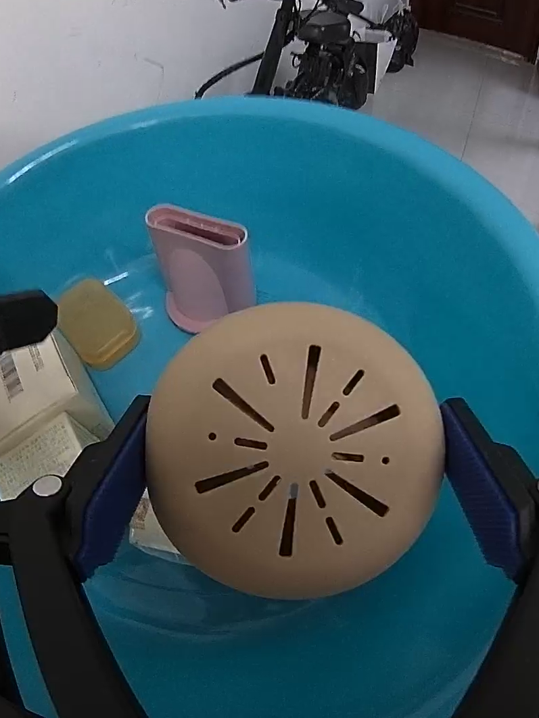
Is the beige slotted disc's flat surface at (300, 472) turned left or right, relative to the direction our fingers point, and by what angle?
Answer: Right by 4°
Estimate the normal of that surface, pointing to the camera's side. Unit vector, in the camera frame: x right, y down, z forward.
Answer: [0.00, -0.24, -0.97]
